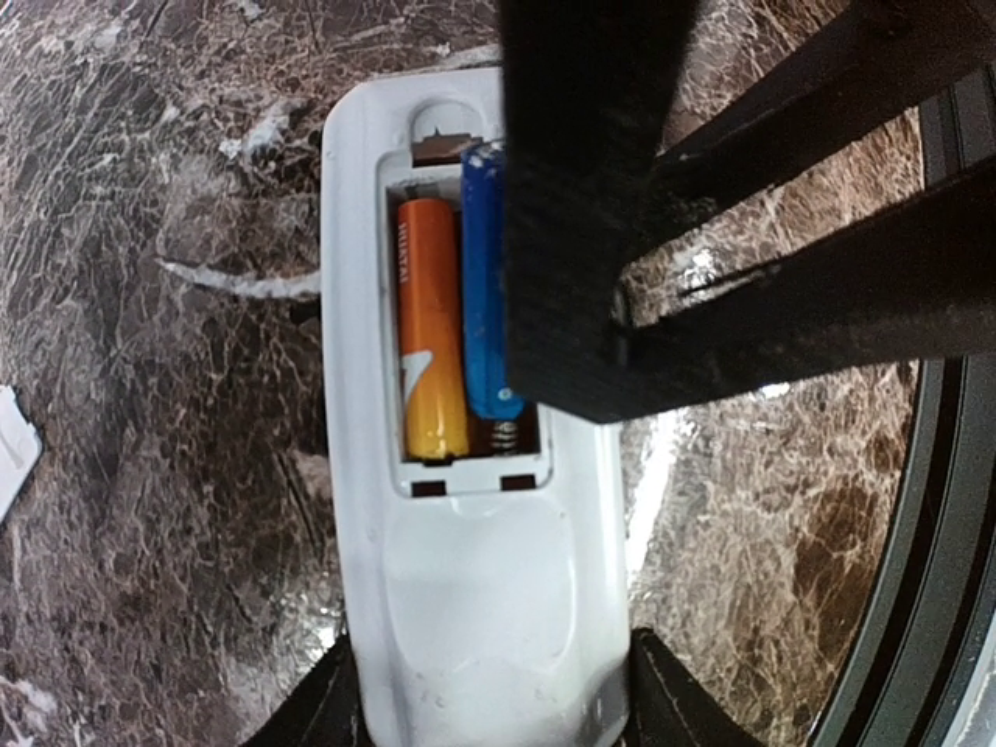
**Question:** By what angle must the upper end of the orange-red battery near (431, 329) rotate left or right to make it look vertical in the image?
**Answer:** Turn it 2 degrees right

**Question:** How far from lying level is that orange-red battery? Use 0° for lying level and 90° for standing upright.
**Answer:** 1 degree

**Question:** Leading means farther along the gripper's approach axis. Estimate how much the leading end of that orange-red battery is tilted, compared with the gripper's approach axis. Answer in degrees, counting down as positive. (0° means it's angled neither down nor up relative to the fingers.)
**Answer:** -61

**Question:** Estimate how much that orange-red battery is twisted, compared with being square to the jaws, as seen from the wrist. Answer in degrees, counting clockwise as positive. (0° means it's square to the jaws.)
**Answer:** -3

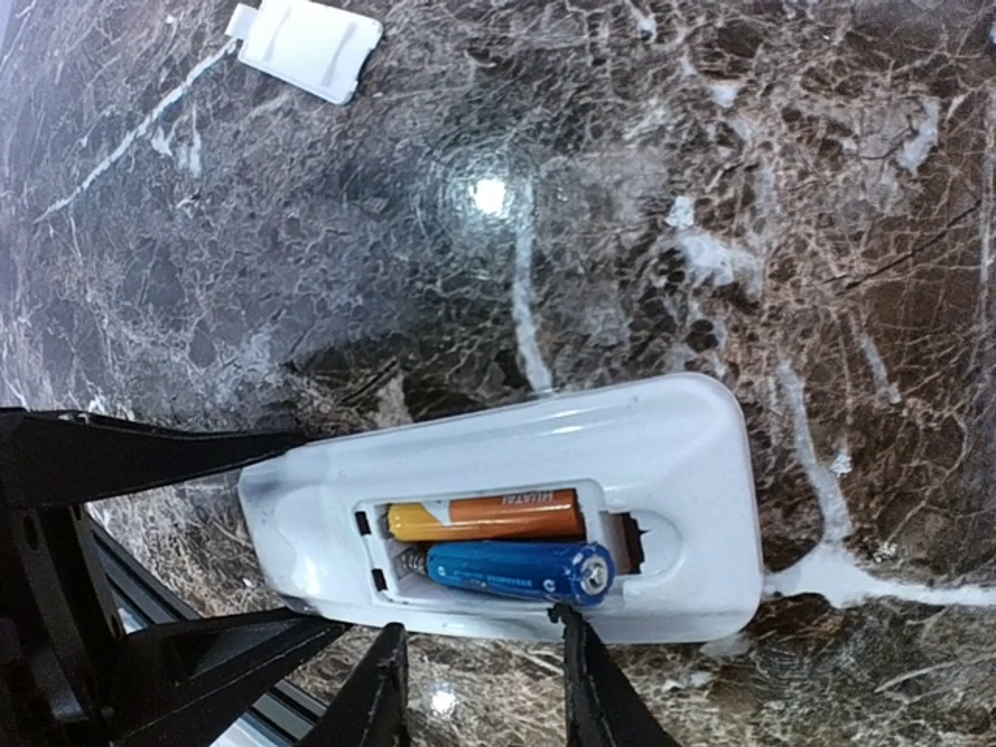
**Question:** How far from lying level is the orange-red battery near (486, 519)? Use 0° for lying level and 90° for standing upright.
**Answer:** 0 degrees

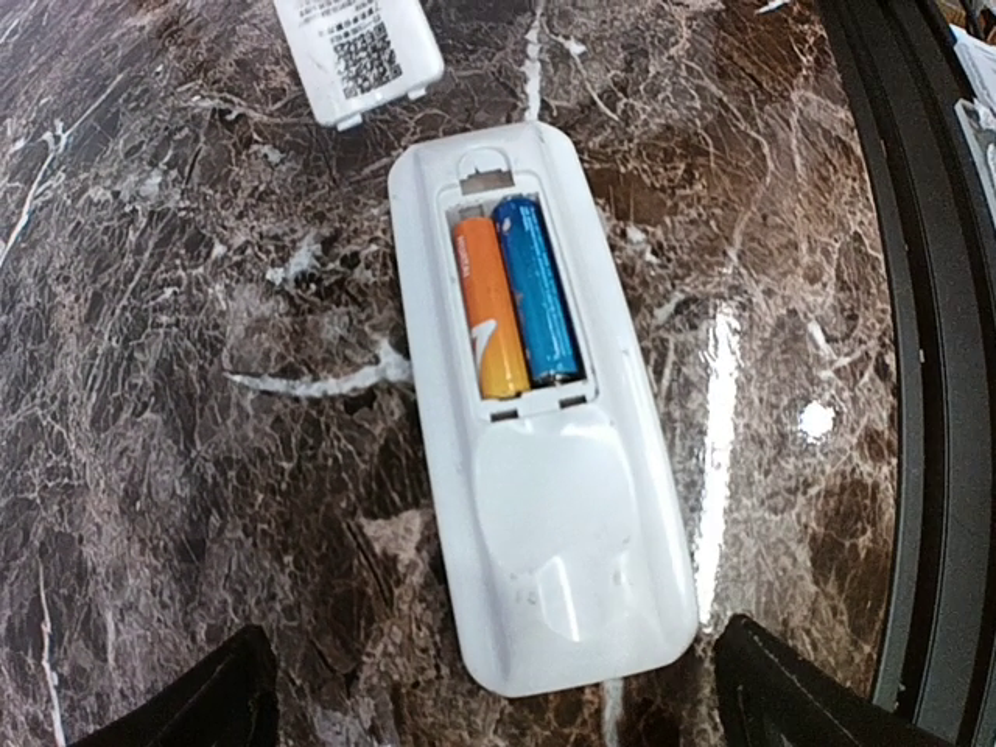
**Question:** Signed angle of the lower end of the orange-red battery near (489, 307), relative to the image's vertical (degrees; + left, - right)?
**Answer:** -11

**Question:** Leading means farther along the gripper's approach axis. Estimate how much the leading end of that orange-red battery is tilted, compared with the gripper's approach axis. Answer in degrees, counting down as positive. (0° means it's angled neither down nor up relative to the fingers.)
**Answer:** -49

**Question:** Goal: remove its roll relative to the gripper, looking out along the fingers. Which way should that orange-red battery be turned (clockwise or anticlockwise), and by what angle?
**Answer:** Turn it 11 degrees clockwise

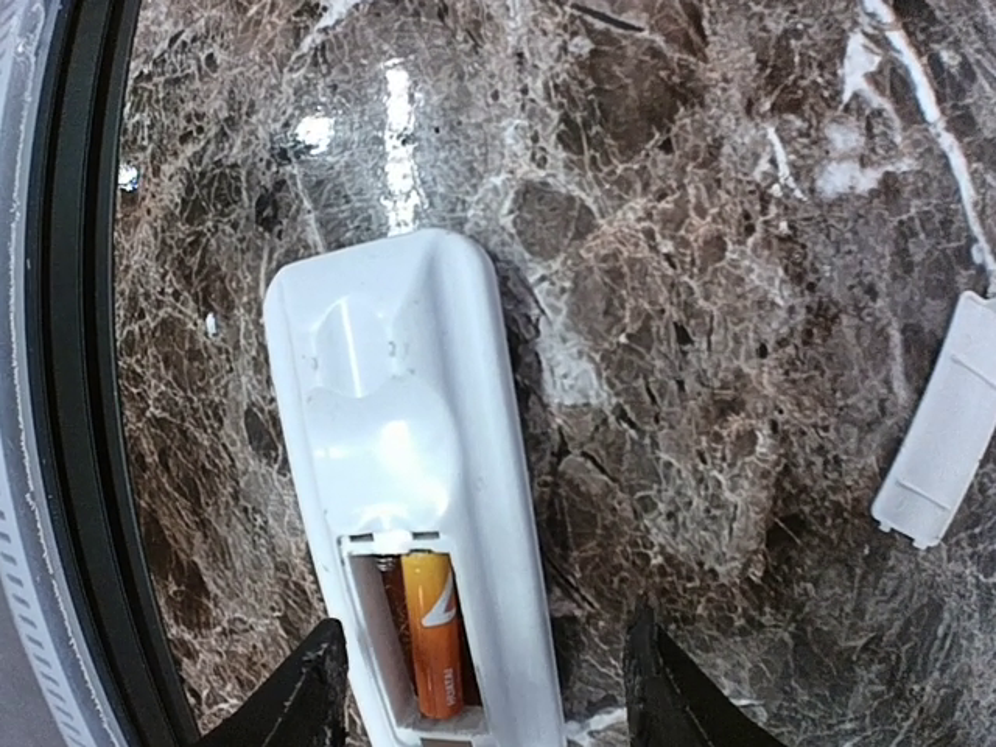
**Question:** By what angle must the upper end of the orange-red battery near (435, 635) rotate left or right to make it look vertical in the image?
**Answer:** Turn it 4 degrees right

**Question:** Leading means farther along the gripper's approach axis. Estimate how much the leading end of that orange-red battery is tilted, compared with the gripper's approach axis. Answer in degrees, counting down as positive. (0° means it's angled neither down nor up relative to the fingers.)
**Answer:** -71

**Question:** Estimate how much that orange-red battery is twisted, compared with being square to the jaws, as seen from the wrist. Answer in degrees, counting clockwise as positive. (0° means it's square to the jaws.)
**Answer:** -1

